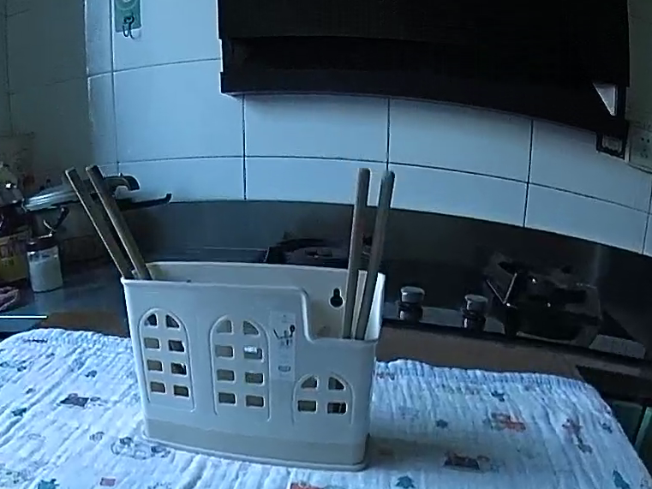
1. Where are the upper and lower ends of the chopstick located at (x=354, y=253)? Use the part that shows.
(x=363, y=167) and (x=344, y=338)
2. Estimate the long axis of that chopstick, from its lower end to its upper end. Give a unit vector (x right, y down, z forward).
[0.06, -0.79, -0.61]
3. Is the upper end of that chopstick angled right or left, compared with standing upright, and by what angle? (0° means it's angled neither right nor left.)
Right by 3 degrees
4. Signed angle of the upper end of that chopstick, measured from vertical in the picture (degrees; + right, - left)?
6
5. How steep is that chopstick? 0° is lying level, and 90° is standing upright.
62 degrees
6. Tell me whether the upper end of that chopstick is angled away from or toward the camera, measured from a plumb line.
Toward the camera
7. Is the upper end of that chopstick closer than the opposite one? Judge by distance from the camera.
Yes
